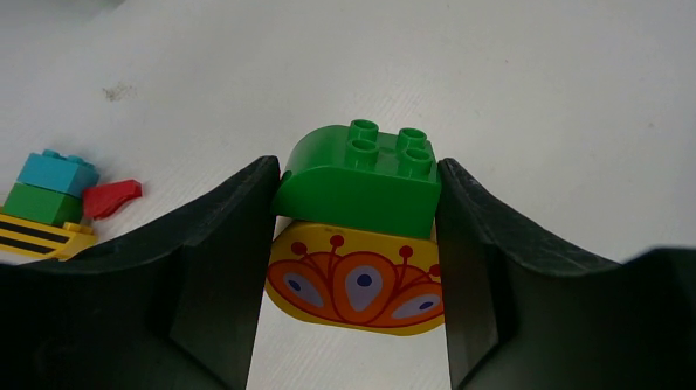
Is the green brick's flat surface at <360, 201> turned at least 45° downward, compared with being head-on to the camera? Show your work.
Normal (right, down, forward): (-0.10, 0.50, -0.86)
Result: No.
